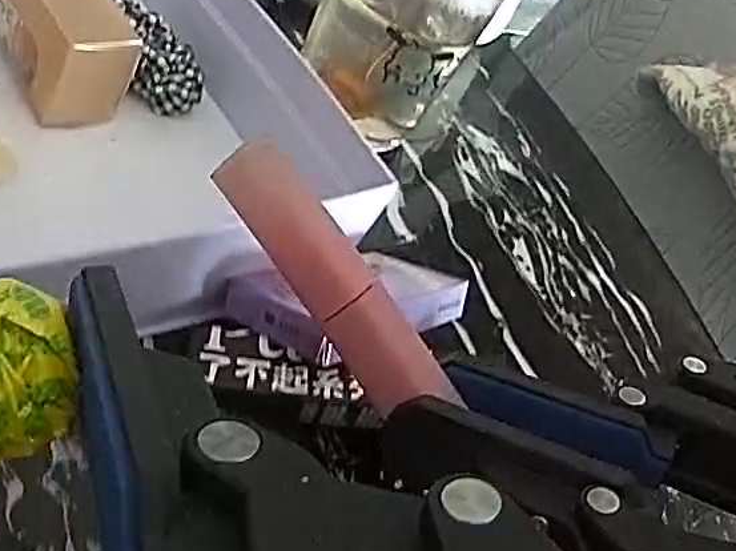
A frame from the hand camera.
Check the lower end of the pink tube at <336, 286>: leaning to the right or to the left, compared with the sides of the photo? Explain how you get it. Ends: lower <432, 422>; upper <235, 152>
Result: right
